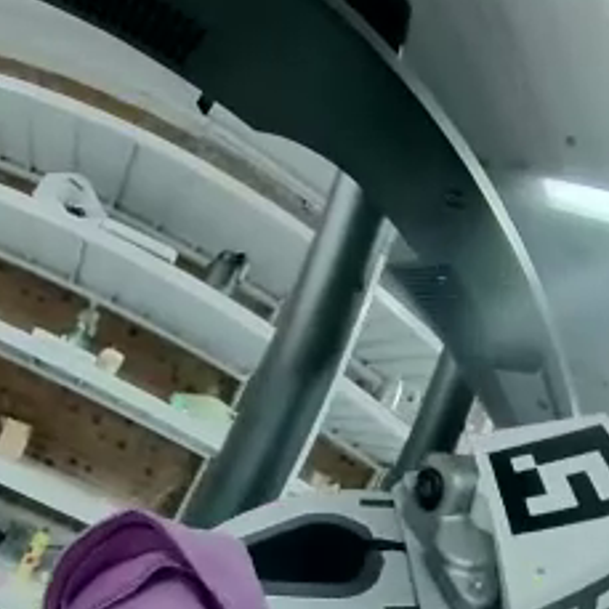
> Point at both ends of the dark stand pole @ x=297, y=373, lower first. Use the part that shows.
x=218, y=539 and x=364, y=183
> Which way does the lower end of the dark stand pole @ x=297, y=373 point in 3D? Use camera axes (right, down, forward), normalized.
x=-0.32, y=0.83, z=-0.45
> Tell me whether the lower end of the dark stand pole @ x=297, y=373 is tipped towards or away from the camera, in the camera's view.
towards
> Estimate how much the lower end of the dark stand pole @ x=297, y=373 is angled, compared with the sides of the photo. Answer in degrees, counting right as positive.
-22
